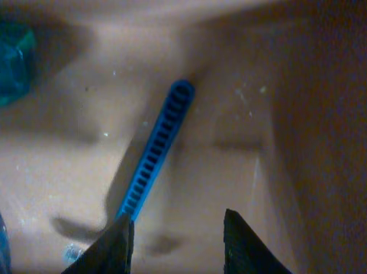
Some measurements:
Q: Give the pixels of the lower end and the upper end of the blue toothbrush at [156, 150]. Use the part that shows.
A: [125, 221] and [187, 80]
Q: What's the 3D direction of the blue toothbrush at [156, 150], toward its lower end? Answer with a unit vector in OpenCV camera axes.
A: [-0.41, 0.88, 0.23]
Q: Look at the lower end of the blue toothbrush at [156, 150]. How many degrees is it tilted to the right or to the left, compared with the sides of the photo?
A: 24° to the left.
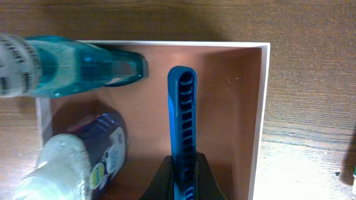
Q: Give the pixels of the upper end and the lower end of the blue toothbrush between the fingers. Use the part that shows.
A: [181, 66] and [184, 199]
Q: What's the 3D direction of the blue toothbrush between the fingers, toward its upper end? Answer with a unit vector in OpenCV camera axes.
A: [-0.03, -0.98, -0.19]
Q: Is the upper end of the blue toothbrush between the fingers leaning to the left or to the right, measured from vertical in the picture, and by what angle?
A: 1° to the left.
